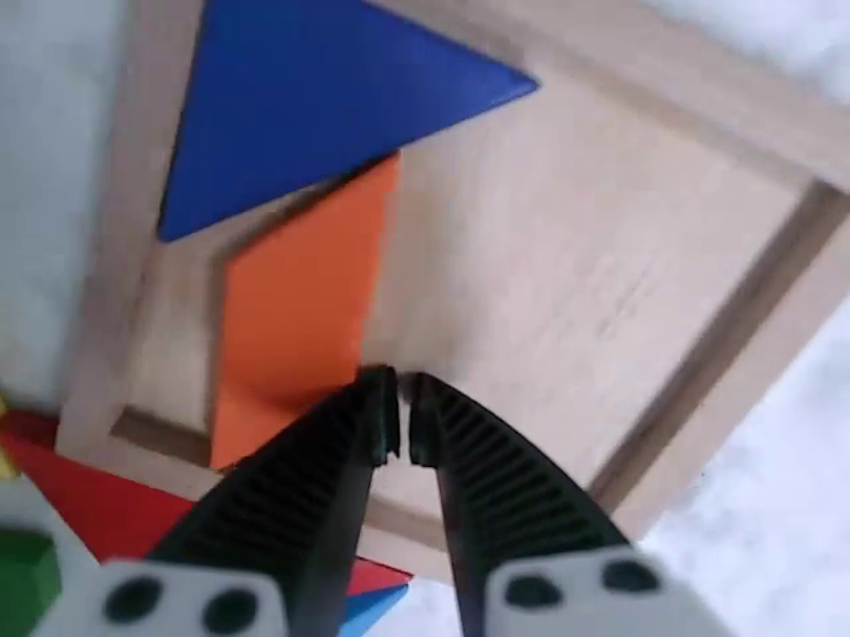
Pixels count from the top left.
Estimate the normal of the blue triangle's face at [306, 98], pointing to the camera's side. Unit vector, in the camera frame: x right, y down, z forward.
x=-0.03, y=0.46, z=-0.89
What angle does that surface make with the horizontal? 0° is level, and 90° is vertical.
1°
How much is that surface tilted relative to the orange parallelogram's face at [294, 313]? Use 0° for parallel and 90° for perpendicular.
1°
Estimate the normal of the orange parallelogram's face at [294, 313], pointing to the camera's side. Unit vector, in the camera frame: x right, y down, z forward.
x=-0.03, y=0.47, z=-0.88
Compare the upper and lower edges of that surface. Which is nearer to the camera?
the upper edge
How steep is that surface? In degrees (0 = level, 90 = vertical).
2°
